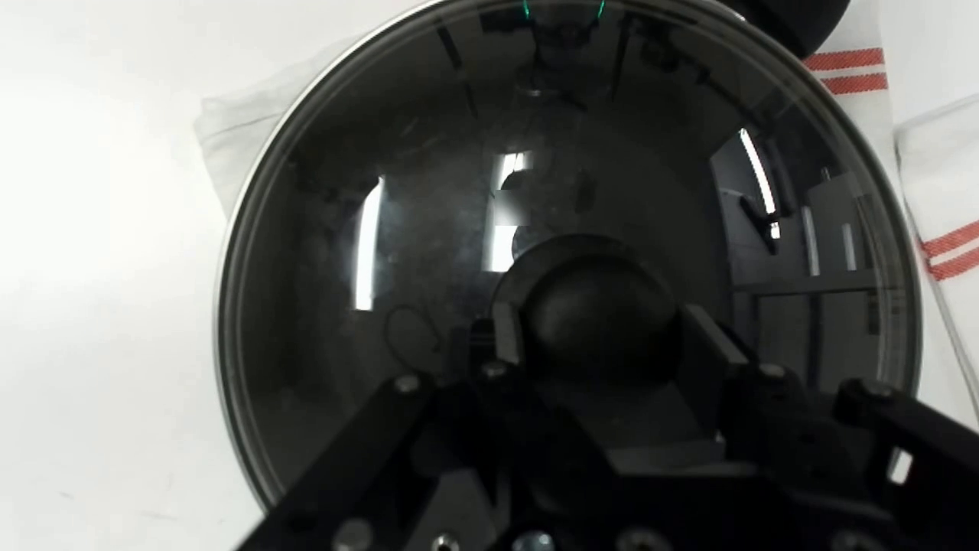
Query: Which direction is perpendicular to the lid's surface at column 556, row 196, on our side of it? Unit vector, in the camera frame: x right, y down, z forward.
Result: (0.02, 0.06, -1.00)
